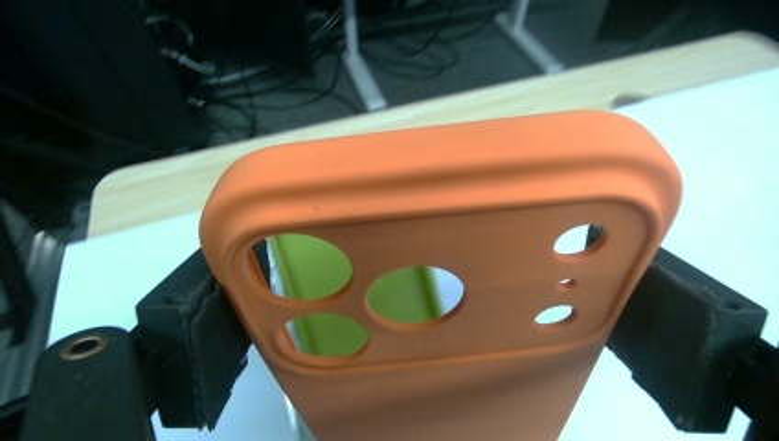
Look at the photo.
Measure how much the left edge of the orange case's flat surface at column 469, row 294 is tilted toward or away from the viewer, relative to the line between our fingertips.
2 degrees toward the viewer
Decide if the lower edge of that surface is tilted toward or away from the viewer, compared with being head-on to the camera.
away from the viewer
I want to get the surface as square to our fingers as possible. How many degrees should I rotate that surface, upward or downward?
turn it 22 degrees upward
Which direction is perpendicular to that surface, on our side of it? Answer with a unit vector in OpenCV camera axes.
x=0.03, y=0.63, z=-0.78
